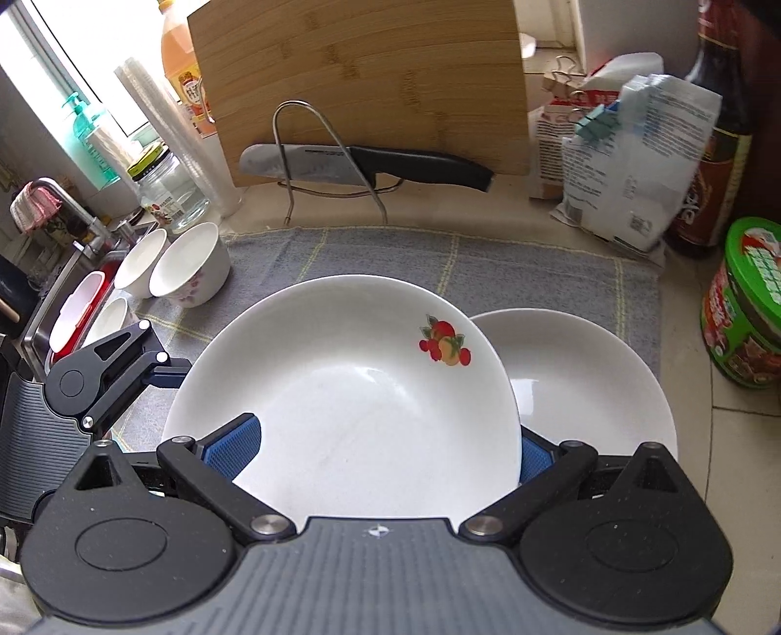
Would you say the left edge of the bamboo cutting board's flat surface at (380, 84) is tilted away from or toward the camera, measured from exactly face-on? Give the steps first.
Normal (right, down, forward): x=-0.42, y=0.59, z=-0.69
Result: away from the camera
